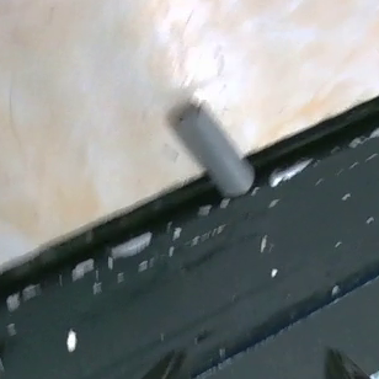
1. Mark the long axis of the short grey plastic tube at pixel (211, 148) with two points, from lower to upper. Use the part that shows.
(244, 193) and (177, 101)
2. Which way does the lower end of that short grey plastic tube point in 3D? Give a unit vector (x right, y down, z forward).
x=0.60, y=0.76, z=0.25
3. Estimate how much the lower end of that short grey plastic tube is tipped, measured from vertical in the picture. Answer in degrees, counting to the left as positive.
-36
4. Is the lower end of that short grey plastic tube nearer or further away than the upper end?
further away
